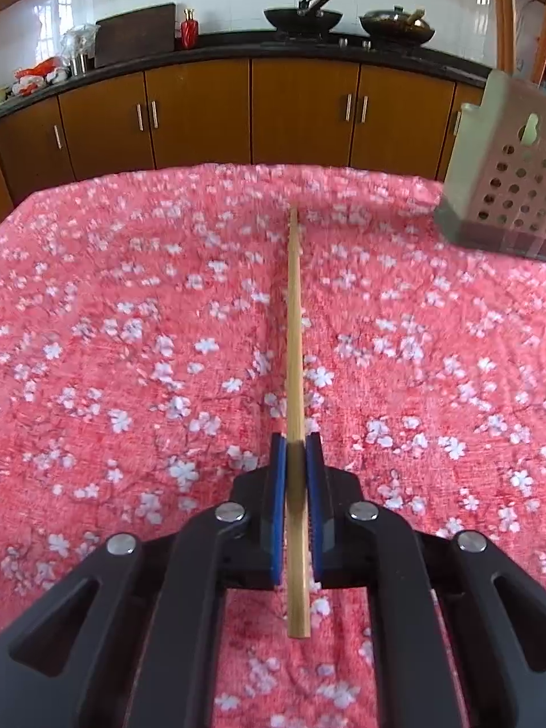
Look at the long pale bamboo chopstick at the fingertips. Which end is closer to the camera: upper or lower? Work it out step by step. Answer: Ends: lower (297, 637); upper (293, 207)
Axis, upper to lower (right, down, forward): x=-0.03, y=0.75, z=-0.66
Result: lower
